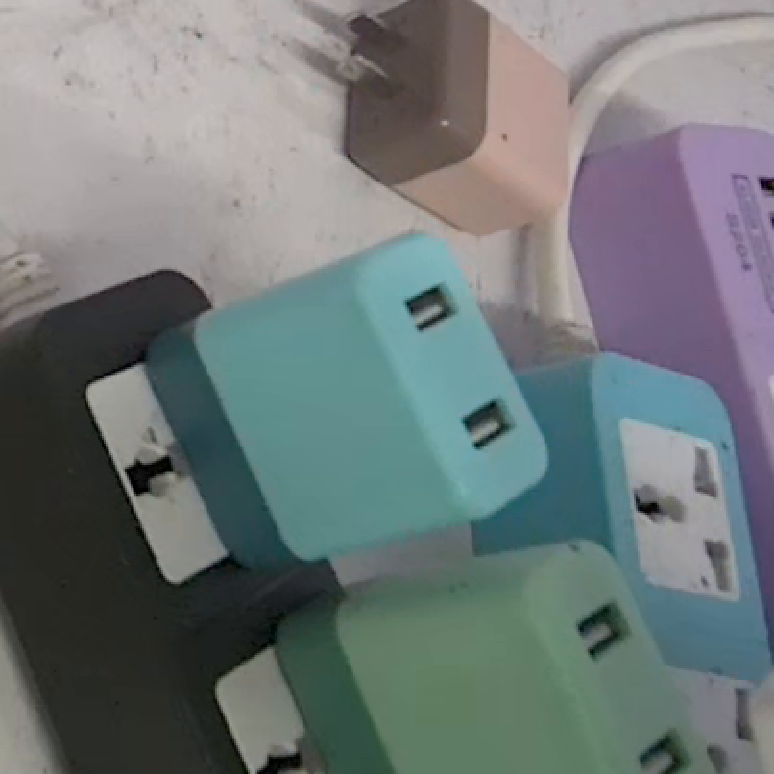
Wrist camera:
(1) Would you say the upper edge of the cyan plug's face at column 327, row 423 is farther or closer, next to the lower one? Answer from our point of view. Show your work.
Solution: Normal (right, down, forward): [-0.35, 0.32, -0.88]
Result: Closer.
